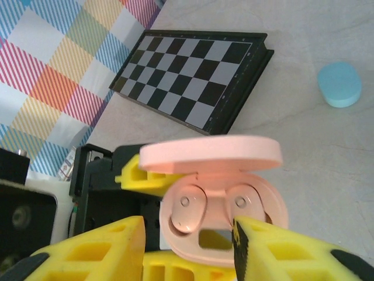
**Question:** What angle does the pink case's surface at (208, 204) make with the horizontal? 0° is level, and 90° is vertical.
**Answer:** 14 degrees

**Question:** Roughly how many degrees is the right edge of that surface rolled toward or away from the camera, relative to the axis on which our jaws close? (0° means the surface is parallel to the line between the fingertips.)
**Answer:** toward the camera by 22 degrees

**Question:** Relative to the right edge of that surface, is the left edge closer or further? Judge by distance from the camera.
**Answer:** further

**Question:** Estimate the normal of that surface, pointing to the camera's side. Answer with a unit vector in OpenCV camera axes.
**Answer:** (-0.37, -0.31, -0.88)

